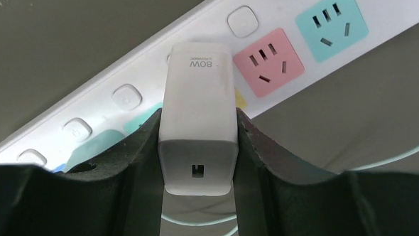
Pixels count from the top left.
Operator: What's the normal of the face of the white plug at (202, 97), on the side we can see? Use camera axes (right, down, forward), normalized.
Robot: (0.04, -0.55, -0.83)
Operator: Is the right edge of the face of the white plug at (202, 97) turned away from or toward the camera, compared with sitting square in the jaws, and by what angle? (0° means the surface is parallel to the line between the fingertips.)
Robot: 1° away
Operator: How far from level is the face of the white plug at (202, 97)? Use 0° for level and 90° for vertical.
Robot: 65°
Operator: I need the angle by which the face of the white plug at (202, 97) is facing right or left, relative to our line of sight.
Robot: 1° right
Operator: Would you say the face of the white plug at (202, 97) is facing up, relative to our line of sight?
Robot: yes
